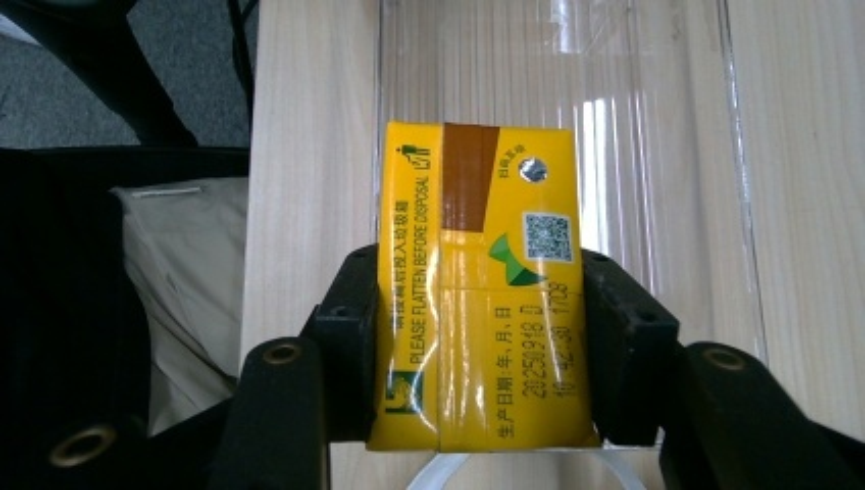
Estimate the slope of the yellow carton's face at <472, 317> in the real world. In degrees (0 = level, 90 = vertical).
1 deg
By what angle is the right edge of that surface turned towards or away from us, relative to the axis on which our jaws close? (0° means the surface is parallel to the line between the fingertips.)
Away from us by 1 deg
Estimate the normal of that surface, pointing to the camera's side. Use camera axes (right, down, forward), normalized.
x=0.02, y=-0.18, z=-0.98
